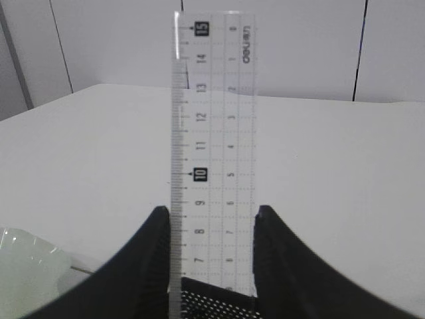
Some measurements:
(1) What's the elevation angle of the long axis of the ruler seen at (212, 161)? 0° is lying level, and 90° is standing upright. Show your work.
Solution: Ends: upper (207, 11); lower (217, 317)
Axis, lower to upper (right, down, forward): (-0.03, -0.99, -0.13)
Up: (-0.06, -0.88, -0.47)
Result: 69 degrees
